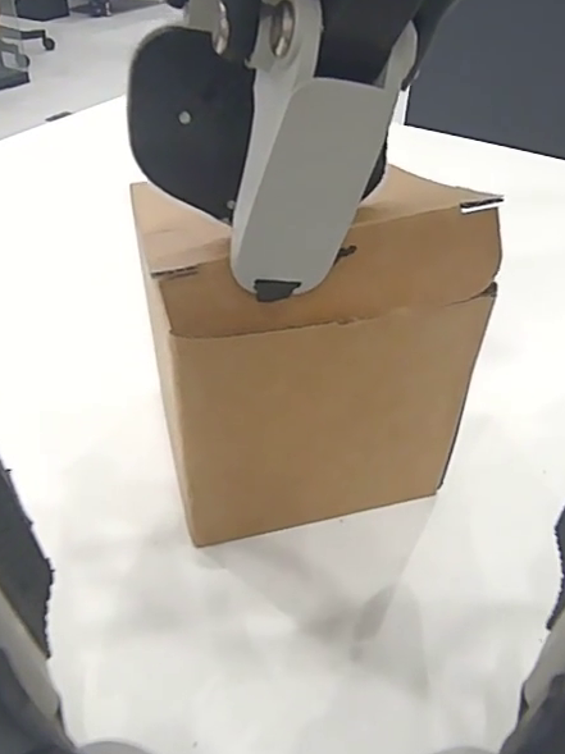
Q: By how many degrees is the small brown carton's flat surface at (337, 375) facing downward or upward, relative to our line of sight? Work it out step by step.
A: Normal (right, down, forward): x=0.24, y=0.57, z=-0.79
Result: 37° down
